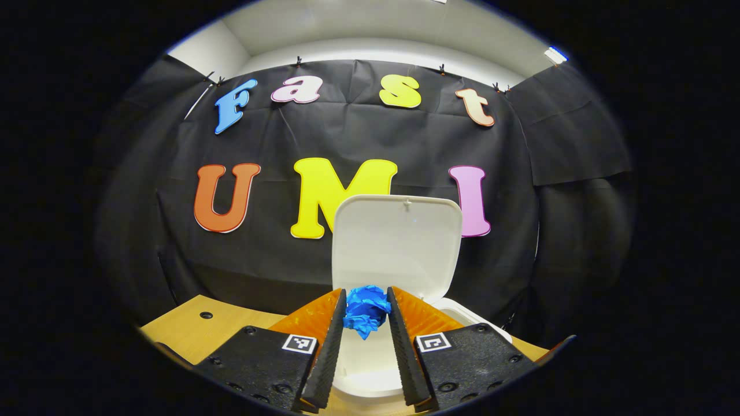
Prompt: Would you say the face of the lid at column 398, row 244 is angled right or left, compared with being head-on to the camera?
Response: Right.

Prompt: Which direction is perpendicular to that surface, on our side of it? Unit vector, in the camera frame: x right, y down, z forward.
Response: [0.14, 0.06, -0.99]

